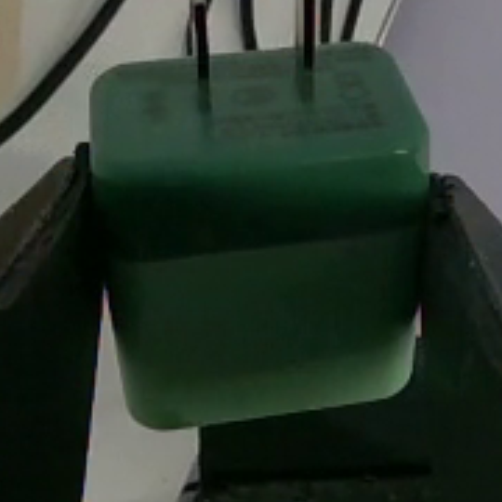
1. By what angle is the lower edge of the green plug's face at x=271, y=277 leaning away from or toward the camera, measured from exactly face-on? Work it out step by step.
Normal (right, down, forward): (0.13, 0.62, -0.78)
Result: Away by 40°.
